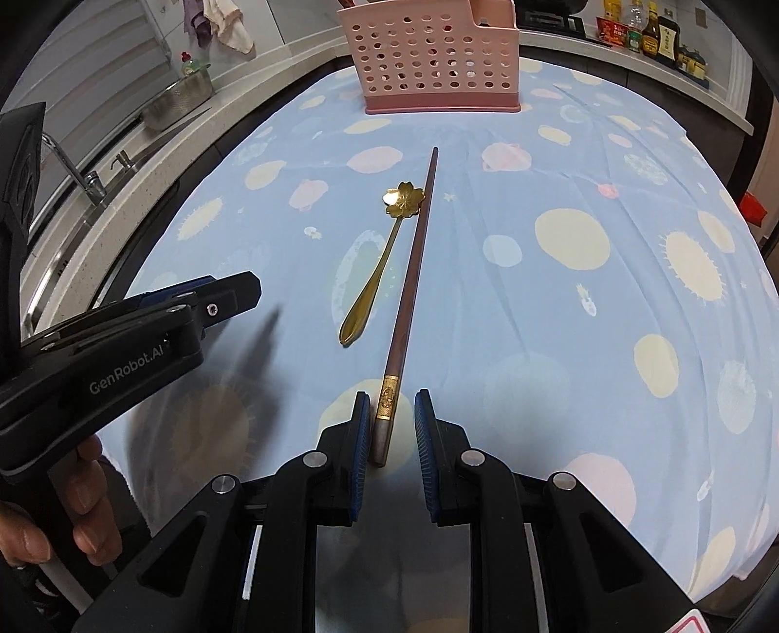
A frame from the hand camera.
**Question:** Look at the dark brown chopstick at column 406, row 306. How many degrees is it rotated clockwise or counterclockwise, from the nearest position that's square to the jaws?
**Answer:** 14° clockwise

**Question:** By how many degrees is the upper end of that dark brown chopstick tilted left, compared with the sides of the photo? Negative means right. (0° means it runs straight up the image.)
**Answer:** -11

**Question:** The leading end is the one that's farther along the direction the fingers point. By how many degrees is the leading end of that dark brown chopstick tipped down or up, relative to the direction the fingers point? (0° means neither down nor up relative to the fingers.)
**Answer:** 48° up

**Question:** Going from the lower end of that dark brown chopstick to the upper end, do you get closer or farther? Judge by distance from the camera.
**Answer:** Farther

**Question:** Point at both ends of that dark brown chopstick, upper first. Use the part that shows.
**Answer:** column 436, row 147 and column 374, row 465

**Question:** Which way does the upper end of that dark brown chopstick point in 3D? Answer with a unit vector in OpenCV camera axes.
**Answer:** (0.19, -0.86, 0.48)

